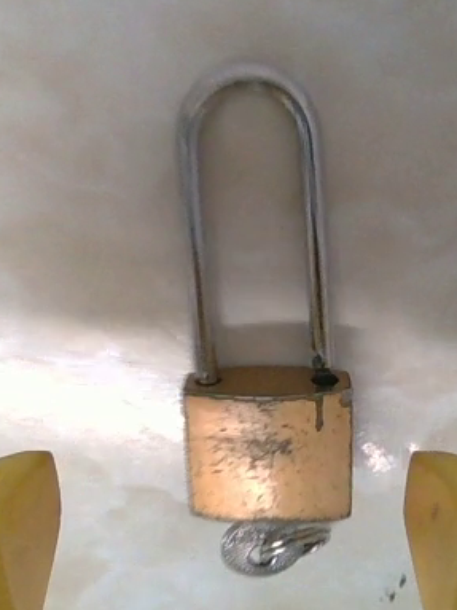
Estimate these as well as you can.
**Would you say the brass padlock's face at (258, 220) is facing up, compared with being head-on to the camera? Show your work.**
Normal (right, down, forward): [-0.06, 0.36, -0.93]
Result: no

